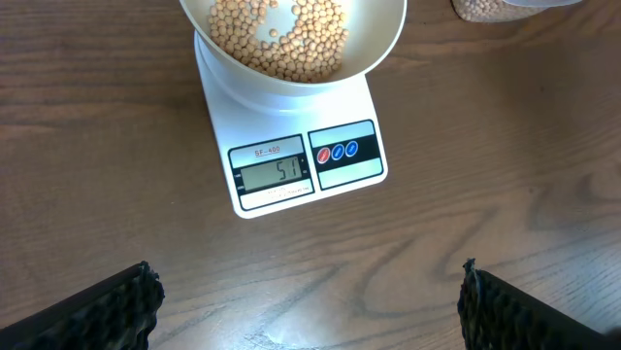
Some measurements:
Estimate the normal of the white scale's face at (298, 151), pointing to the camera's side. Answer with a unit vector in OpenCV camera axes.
[0.28, -0.02, -0.96]
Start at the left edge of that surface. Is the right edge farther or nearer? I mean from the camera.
Farther.
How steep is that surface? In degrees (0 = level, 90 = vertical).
7 degrees.
